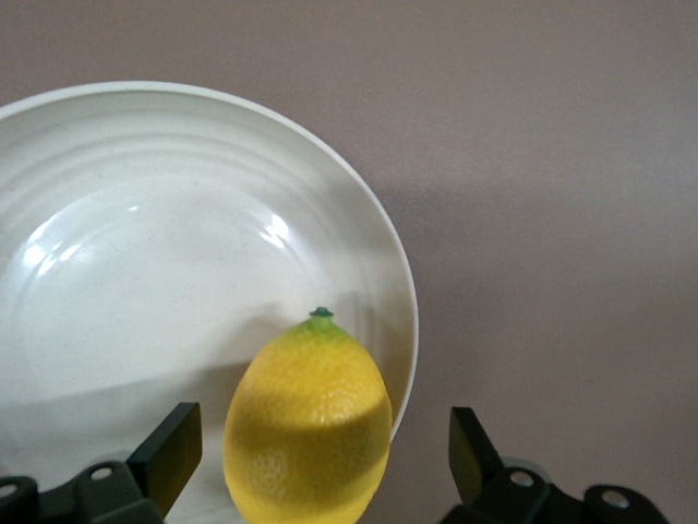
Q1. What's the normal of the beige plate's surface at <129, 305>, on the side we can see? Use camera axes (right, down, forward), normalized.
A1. [0.37, 0.12, -0.92]

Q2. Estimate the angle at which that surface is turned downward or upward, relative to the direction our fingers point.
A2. Down by 3°

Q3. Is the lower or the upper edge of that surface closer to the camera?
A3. Upper

